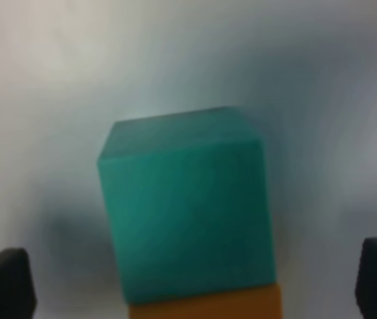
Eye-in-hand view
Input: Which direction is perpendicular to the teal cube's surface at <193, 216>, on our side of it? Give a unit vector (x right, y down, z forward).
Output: [0.11, 0.24, -0.97]
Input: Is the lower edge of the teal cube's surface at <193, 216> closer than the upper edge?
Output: no
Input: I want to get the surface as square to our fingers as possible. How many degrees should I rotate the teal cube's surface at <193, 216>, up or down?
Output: turn it 8 degrees down
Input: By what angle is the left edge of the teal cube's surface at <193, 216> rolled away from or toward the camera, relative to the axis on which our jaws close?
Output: 4 degrees toward the camera
